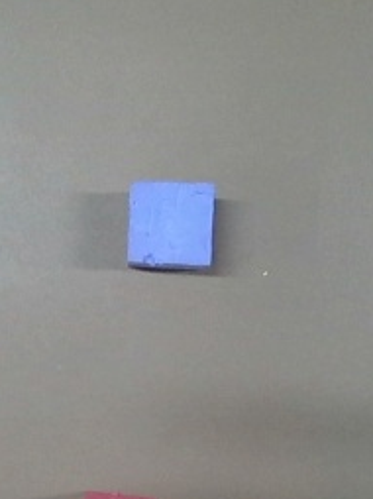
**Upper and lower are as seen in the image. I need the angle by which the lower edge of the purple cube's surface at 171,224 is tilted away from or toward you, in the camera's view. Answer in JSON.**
{"direction": "toward", "degrees": 8}

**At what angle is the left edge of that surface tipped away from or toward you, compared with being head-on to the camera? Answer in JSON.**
{"direction": "toward", "degrees": 5}

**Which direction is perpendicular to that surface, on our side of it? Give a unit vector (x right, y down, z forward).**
x=0.11, y=-0.11, z=-0.99

